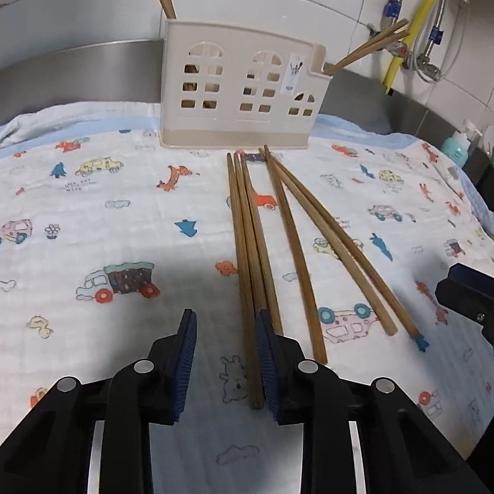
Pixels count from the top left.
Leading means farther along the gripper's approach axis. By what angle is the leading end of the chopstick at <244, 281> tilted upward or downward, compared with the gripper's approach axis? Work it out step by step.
Ends: upper <229, 153>; lower <256, 409>
Axis, lower to upper (right, down, forward): x=-0.10, y=-0.78, z=0.62
Fingers: x=-0.09, y=-0.25, z=0.96
Result: 36 deg upward

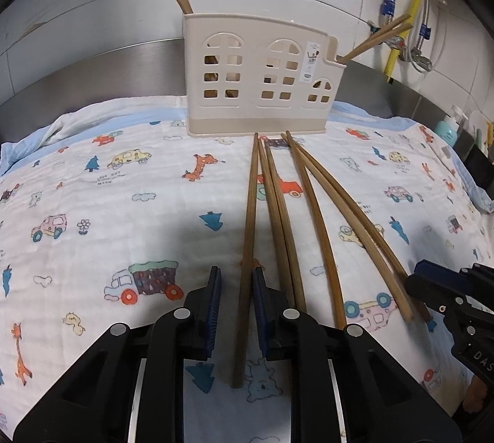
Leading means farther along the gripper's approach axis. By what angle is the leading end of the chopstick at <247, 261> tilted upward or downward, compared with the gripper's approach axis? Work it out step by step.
Ends: upper <255, 132>; lower <236, 388>
Axis, lower to upper (right, down, forward): x=0.06, y=-0.80, z=0.60
Fingers: x=-0.06, y=-0.27, z=0.96
Result: 38 deg upward

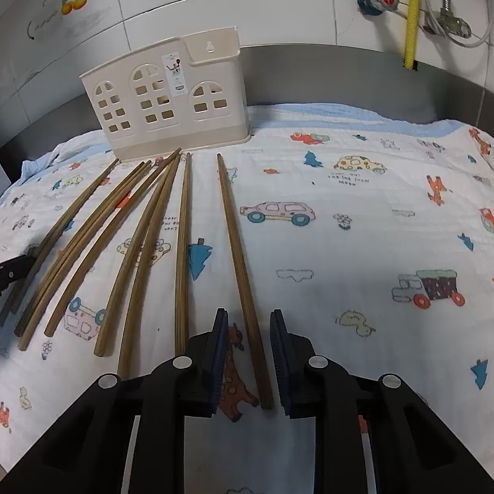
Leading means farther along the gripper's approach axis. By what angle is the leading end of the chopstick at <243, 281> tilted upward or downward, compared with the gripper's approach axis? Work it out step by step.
Ends: upper <219, 153>; lower <269, 409>
Axis, lower to upper (right, down, forward): x=-0.17, y=-0.74, z=0.65
Fingers: x=0.00, y=-0.22, z=0.97
Result: 36 deg upward

